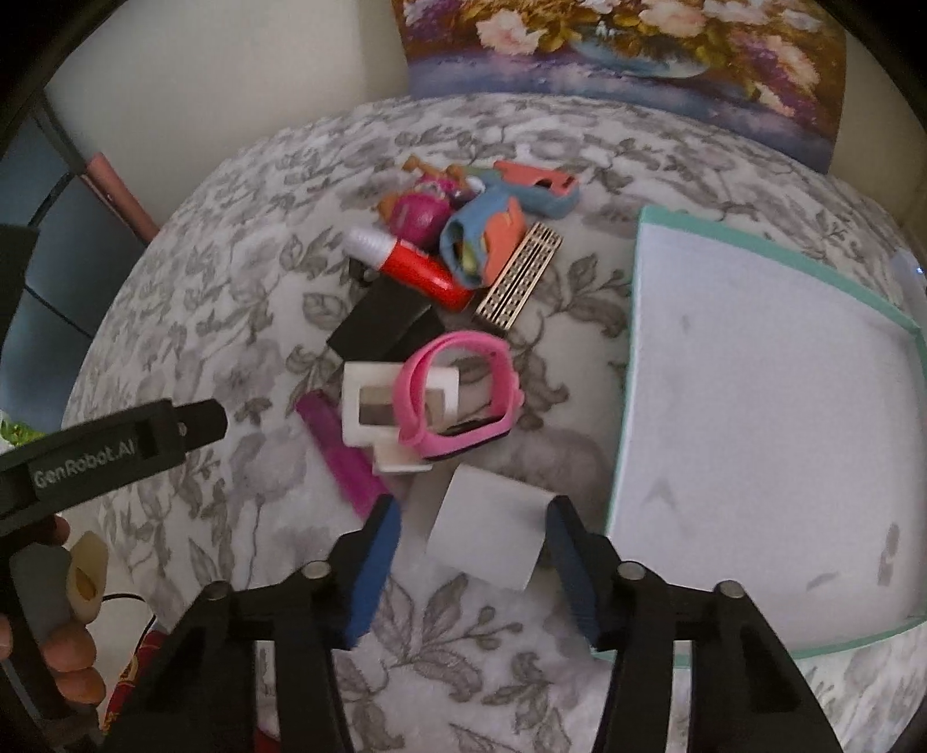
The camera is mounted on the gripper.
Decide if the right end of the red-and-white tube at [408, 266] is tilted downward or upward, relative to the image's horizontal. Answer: down
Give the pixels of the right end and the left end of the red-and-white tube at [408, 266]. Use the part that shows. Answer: [468, 302] and [347, 233]
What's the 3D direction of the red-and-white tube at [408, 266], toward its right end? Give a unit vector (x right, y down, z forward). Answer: (0.83, 0.45, 0.33)
